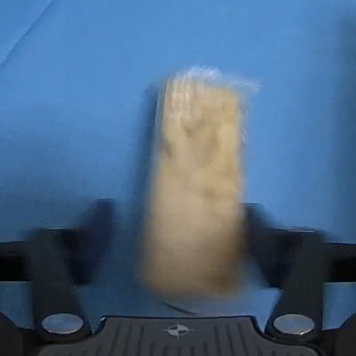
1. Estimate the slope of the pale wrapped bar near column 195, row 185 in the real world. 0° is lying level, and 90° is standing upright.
2 deg
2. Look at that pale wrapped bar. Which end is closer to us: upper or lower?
the lower end
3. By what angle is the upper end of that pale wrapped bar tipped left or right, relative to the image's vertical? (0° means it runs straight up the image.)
right by 2 deg
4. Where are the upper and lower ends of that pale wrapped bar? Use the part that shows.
column 199, row 70 and column 191, row 298
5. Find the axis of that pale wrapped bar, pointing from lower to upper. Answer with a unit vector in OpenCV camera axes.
x=0.05, y=-0.89, z=0.45
